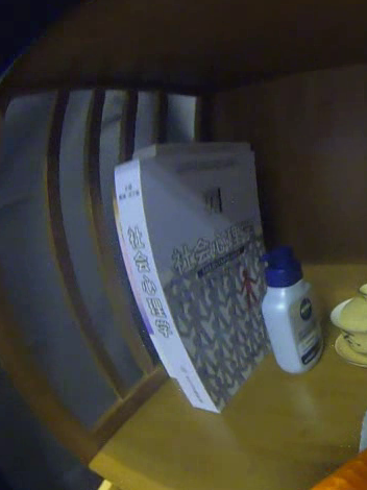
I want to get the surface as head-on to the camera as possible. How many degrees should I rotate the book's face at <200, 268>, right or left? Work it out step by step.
Normal (right, down, forward): x=0.71, y=-0.07, z=-0.70
Result: turn it 48° left
